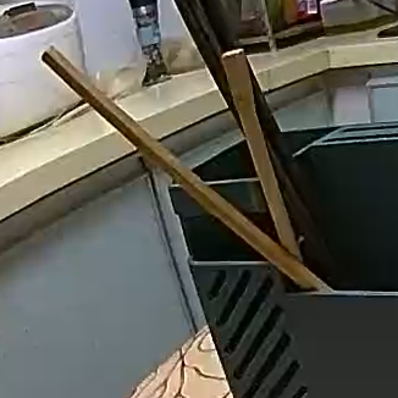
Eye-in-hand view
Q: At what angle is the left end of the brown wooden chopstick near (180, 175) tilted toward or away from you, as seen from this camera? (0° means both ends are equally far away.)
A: 2° toward
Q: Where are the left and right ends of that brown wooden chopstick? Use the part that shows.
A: (44, 51) and (324, 295)
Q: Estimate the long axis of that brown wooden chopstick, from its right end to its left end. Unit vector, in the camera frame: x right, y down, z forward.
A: x=-0.77, y=-0.63, z=-0.07
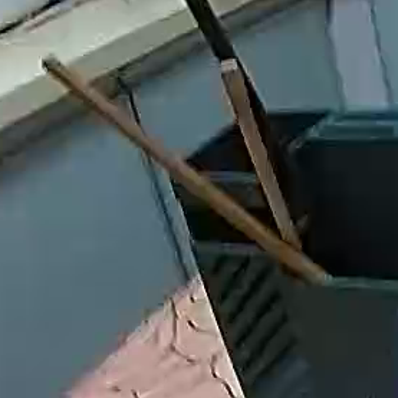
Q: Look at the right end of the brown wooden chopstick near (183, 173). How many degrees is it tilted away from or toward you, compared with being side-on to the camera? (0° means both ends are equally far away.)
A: 8° away
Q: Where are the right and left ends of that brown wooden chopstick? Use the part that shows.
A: (325, 286) and (45, 57)
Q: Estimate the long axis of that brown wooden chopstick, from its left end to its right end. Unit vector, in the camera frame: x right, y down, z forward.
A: x=0.77, y=0.61, z=0.17
